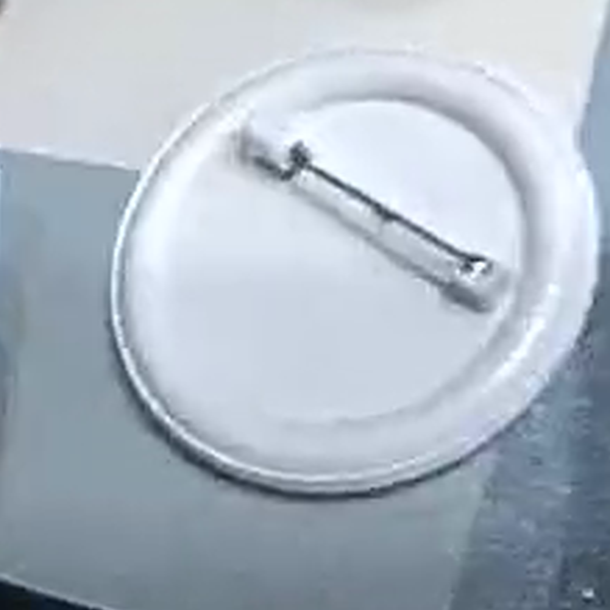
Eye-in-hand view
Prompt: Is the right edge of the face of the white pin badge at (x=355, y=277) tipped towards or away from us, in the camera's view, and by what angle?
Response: towards by 15 degrees

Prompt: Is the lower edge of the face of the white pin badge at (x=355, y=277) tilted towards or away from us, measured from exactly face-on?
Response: towards

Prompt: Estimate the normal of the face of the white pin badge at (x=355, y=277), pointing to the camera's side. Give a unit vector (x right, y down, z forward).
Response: [-0.26, -0.40, -0.88]

